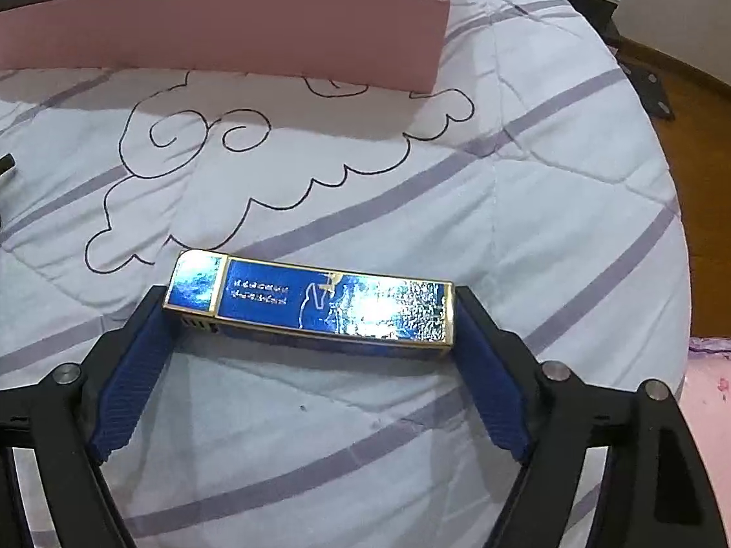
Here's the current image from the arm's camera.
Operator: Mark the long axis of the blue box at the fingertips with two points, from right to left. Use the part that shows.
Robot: 454,322 and 167,284
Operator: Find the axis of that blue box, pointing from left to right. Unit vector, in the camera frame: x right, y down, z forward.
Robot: (0.99, 0.11, 0.06)
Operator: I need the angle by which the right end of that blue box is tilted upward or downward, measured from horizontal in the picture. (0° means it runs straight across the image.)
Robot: Downward by 8°
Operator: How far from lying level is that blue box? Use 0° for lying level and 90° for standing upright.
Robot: 3°
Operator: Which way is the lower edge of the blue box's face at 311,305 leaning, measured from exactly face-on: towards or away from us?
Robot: Towards us
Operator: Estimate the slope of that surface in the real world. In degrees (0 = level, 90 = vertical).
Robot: 6°
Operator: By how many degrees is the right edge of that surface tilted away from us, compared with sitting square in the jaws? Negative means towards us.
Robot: -2
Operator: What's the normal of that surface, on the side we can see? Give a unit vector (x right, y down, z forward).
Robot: (0.10, -0.40, -0.91)
